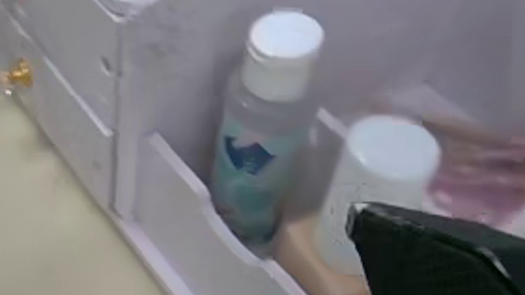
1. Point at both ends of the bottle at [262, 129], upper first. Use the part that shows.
[288, 10] and [237, 243]
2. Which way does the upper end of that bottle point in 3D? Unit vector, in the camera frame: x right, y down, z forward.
x=0.16, y=-0.76, z=-0.63
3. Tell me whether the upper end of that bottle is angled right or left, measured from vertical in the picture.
right
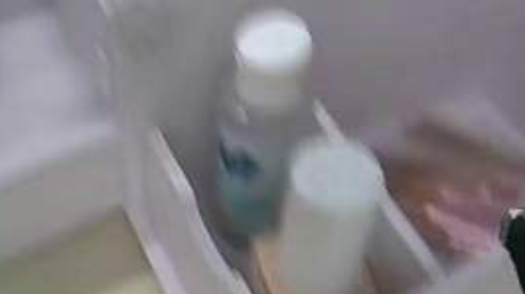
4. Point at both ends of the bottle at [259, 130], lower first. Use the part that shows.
[237, 247] and [282, 11]
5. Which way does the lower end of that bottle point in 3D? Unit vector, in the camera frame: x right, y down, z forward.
x=-0.14, y=0.73, z=0.67
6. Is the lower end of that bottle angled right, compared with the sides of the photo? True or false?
false
